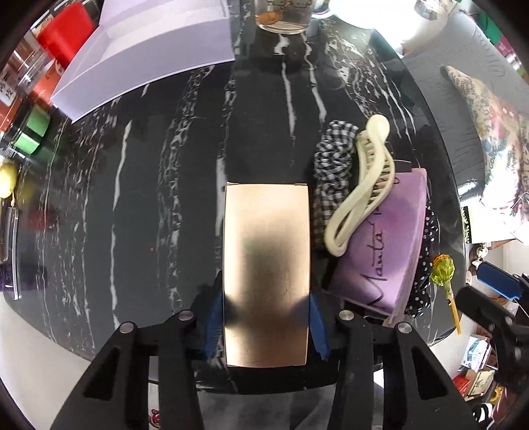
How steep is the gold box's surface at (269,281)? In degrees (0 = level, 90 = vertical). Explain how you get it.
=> Normal (right, down, forward): [0.02, -0.20, -0.98]
Up: [0.05, -0.18, -0.98]
Result: 2°.
